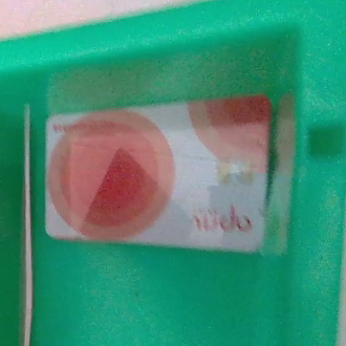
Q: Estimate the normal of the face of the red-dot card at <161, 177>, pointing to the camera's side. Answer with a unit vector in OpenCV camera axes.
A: [-0.15, -0.05, -0.99]
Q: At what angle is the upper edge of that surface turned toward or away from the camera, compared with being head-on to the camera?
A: 2 degrees away.
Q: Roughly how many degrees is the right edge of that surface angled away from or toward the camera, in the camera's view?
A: 10 degrees toward.
